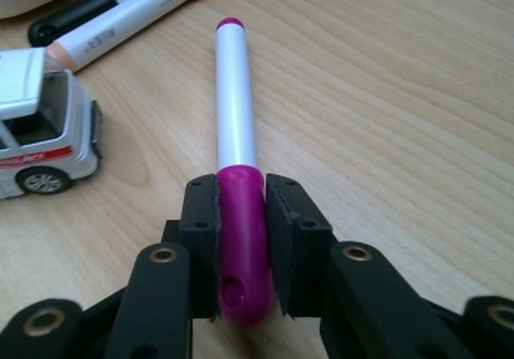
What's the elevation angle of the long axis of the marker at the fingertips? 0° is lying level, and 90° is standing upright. 3 deg
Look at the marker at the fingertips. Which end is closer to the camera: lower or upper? lower
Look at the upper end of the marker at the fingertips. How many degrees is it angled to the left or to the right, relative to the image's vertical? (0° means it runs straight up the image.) 4 deg left
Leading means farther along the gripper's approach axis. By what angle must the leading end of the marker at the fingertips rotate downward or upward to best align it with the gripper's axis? turn it 44 deg down
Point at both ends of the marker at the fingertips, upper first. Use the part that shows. (227,18) and (250,325)
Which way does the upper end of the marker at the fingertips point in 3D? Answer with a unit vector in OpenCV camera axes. x=-0.09, y=-0.88, z=0.46
